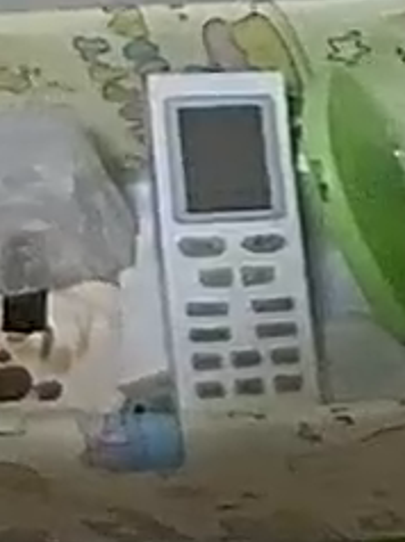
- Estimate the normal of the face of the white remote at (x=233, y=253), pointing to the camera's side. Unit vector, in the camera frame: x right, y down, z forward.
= x=0.15, y=-0.13, z=-0.98
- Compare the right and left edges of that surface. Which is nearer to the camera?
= left
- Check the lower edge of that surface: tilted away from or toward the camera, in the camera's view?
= toward
